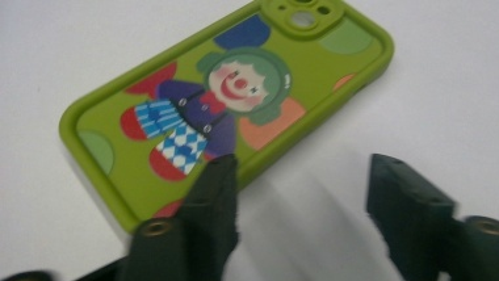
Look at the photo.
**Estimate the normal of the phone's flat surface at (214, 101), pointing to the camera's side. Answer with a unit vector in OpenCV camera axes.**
x=-0.07, y=-0.45, z=-0.89

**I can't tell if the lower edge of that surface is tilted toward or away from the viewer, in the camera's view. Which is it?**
toward

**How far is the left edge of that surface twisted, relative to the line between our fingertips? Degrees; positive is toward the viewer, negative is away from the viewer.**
1

